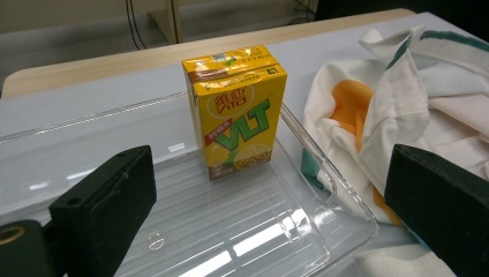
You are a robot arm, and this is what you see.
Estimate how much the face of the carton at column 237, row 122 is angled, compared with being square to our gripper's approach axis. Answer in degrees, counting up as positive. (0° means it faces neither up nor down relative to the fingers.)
-33

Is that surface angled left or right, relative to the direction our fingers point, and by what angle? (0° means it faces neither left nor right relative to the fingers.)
25 deg right

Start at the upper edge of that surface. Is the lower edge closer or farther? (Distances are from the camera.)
farther

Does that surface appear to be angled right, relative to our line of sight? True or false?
true

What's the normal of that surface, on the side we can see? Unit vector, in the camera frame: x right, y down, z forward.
(0.37, 0.72, -0.59)

